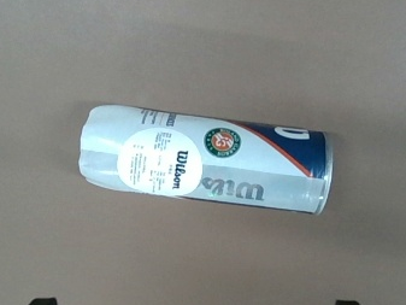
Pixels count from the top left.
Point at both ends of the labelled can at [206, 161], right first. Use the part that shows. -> [330, 181] and [80, 141]
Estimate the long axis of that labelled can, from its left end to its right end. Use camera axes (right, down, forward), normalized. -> x=0.99, y=0.16, z=-0.01
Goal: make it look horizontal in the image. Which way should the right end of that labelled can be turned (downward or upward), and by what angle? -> Turn it 9 degrees upward
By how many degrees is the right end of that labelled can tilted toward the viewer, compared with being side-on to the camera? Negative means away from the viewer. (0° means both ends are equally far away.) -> 0
